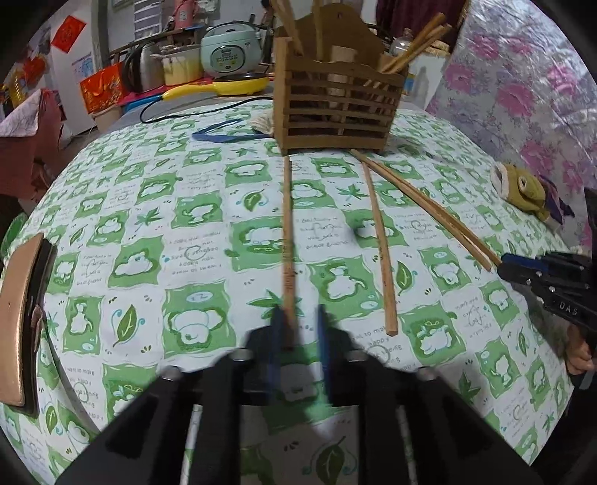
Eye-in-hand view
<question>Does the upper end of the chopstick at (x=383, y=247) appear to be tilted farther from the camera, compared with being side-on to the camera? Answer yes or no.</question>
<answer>Yes</answer>
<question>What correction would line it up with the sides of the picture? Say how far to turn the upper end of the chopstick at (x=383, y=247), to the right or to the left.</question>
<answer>Turn it 9 degrees right</answer>
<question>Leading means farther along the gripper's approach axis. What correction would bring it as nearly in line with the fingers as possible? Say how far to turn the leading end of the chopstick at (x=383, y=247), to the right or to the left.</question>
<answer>Turn it 8 degrees left</answer>
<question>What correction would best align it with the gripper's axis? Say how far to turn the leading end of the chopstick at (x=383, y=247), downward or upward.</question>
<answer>Turn it 36 degrees down</answer>
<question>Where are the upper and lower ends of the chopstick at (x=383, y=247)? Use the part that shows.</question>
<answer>(x=364, y=159) and (x=393, y=336)</answer>
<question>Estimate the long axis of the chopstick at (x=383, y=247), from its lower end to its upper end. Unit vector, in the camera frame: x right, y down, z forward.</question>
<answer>(0.11, -0.75, 0.66)</answer>
